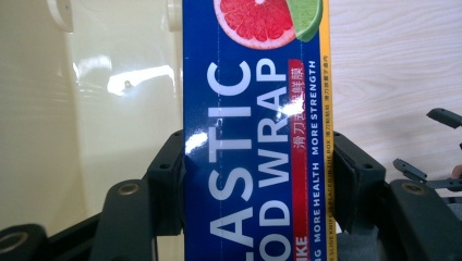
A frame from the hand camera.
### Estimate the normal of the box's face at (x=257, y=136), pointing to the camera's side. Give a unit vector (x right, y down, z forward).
[0.01, -0.03, -1.00]

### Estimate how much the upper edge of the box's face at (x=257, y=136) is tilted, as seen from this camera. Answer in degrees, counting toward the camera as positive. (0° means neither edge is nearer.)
0

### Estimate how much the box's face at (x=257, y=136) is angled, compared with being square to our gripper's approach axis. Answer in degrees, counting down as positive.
-19

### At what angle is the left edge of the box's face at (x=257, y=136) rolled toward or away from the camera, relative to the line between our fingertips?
Toward the camera by 1°.

